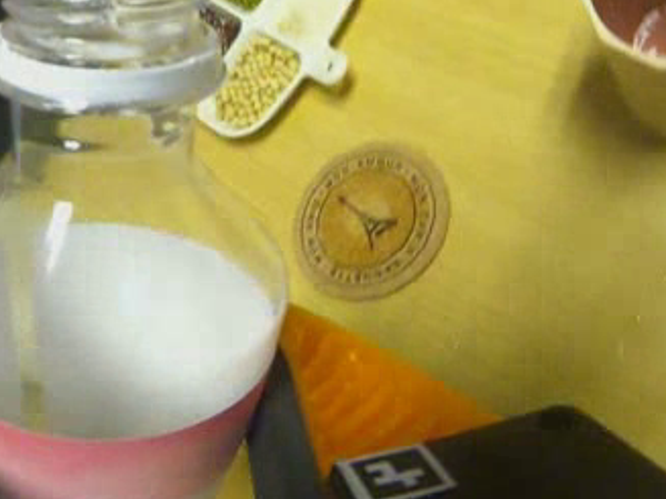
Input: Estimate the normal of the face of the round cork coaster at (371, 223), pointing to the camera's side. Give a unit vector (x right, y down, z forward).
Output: [-0.53, -0.26, -0.81]
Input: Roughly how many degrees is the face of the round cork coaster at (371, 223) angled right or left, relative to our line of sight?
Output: Left by 31°
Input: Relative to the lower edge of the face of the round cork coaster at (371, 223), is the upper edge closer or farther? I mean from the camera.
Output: Farther
